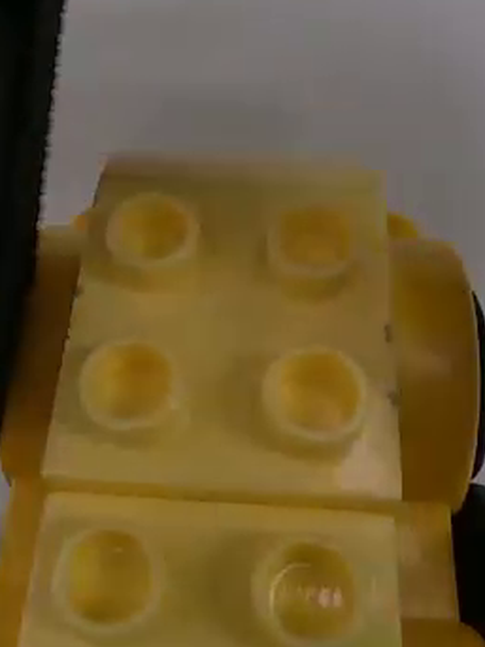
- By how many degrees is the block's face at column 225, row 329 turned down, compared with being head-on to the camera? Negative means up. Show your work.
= Normal (right, down, forward): (0.01, -0.43, -0.90)
Result: -25
